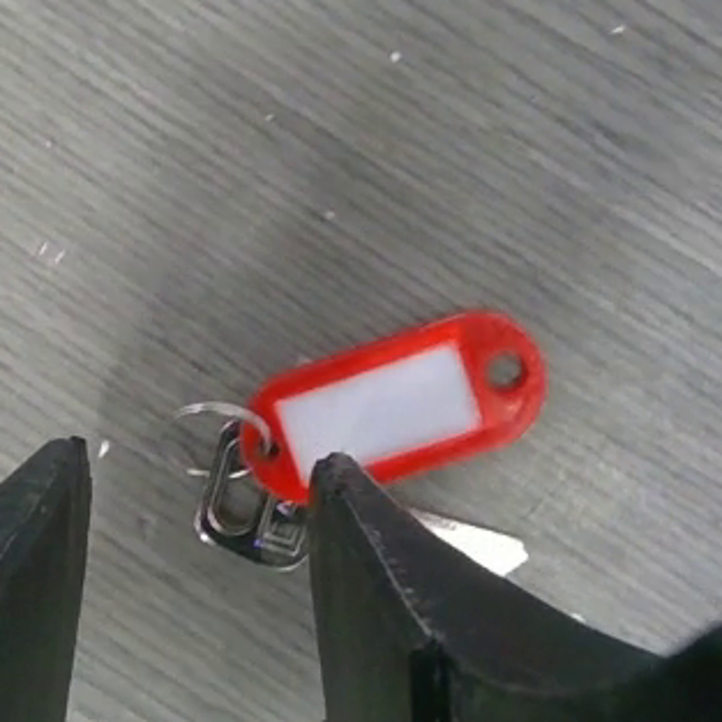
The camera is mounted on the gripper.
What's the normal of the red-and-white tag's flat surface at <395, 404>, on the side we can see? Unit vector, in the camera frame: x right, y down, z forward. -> [0.01, 0.06, -1.00]
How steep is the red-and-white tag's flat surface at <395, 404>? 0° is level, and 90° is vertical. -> 6 deg
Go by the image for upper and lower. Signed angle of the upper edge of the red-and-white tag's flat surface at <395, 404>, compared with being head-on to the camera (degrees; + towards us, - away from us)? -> 6
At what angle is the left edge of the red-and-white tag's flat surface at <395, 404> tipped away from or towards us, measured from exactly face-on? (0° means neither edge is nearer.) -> 2 deg towards us
